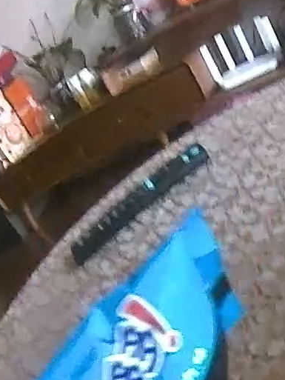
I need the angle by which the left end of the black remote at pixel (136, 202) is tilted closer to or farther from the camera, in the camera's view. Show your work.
Ends: left (72, 260); right (204, 148)
Axis, right to left (right, down, forward): x=-0.80, y=0.60, z=0.01
Result: farther from the camera by 2°

